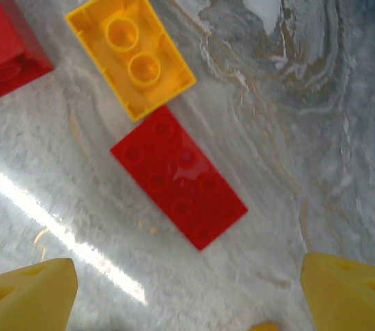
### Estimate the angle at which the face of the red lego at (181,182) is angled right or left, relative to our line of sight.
7° right

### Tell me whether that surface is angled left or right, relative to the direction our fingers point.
right

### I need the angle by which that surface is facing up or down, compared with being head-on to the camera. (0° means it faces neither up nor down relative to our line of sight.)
12° down

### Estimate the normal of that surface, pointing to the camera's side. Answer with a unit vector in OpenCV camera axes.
(0.15, 0.14, -0.98)

